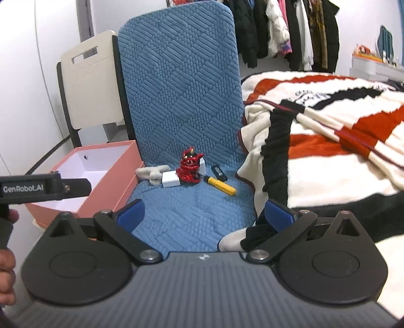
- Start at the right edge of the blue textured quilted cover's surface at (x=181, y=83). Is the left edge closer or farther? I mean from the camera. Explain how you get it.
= Normal (right, down, forward): (-0.11, 0.46, -0.88)
Result: Farther
